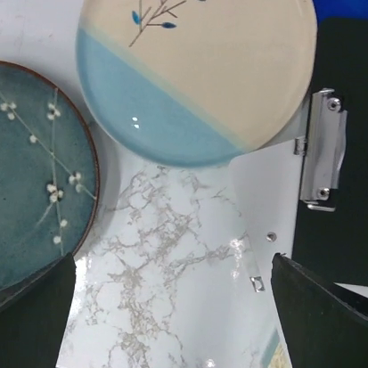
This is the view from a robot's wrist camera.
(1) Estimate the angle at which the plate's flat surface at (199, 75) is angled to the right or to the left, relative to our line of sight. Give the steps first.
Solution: Normal (right, down, forward): x=-0.13, y=0.01, z=-0.99
Result: 5 deg to the left.
